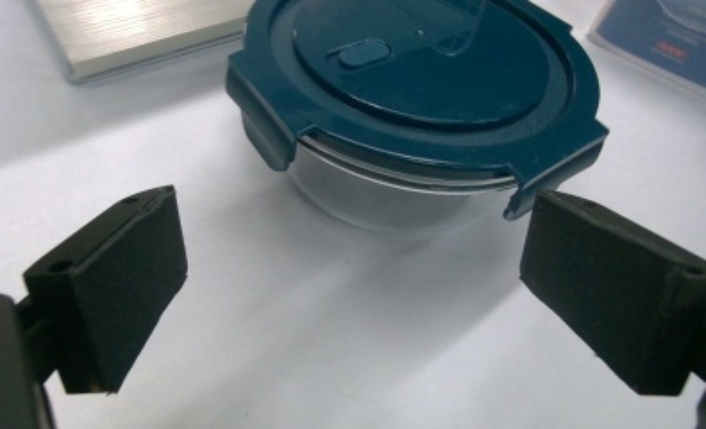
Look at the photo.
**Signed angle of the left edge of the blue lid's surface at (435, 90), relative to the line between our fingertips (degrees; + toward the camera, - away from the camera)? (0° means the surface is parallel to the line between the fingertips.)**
6

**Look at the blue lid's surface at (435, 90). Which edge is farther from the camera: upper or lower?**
upper

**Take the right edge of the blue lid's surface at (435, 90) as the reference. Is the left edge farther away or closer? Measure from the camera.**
closer

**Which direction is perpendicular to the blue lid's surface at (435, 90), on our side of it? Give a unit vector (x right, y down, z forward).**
(0.16, -0.53, -0.83)

